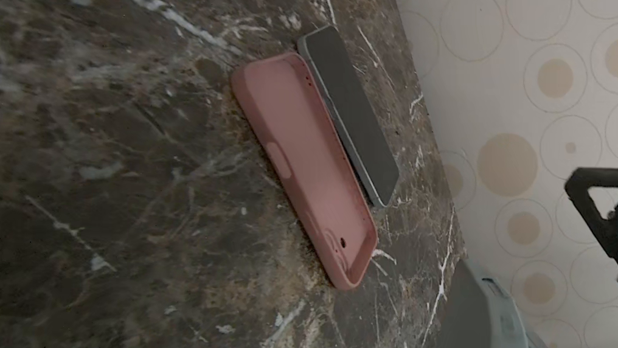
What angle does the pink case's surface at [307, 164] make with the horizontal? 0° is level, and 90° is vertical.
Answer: 2°.
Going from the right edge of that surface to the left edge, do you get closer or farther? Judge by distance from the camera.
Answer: Closer.
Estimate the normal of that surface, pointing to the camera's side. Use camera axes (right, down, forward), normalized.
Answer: x=0.84, y=-0.21, z=-0.50
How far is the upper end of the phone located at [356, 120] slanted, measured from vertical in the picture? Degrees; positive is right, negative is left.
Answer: -23
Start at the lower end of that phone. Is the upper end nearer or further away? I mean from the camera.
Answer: Nearer.
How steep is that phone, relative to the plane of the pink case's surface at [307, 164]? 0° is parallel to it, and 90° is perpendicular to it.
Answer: 4°.
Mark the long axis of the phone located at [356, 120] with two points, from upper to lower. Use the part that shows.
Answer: [317, 29] and [391, 203]
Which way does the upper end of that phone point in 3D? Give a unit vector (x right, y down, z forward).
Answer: x=-0.42, y=-0.88, z=-0.20
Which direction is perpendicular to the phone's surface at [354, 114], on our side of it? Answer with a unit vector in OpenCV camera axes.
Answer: x=0.81, y=-0.27, z=-0.53
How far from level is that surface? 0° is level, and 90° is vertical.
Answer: 2°.
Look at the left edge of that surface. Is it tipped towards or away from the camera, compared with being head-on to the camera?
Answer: Towards.
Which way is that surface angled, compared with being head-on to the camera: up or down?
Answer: Up.
